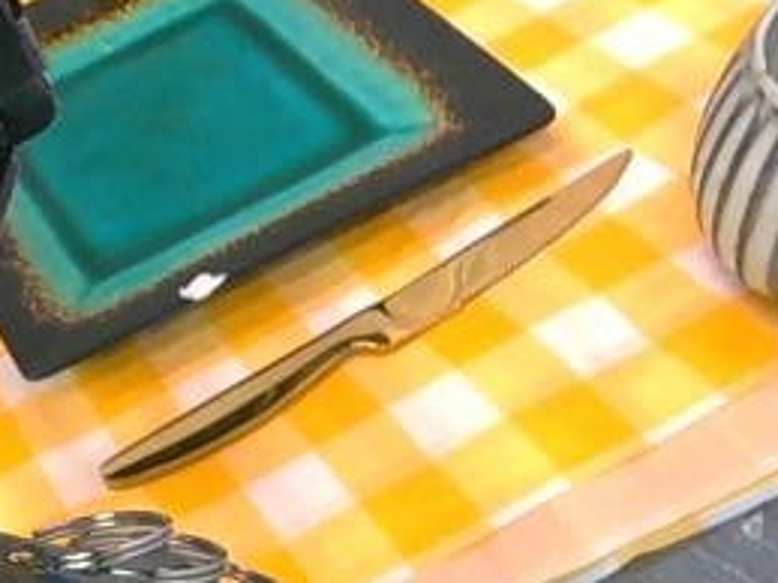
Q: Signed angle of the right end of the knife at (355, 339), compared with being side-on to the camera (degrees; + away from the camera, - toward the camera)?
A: 21
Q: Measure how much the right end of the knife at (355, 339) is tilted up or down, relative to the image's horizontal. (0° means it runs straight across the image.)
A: 31° up
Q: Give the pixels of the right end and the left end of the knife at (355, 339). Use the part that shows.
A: (641, 170) and (107, 486)
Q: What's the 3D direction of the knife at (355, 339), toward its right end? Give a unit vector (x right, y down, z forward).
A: (0.79, -0.48, 0.38)
